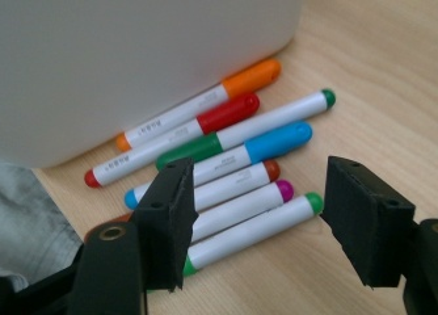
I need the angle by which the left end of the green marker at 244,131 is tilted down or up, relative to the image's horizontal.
down by 21 degrees
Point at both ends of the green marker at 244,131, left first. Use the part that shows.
156,165 and 335,96
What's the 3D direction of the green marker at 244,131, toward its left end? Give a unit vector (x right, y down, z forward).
(-0.93, 0.36, -0.01)
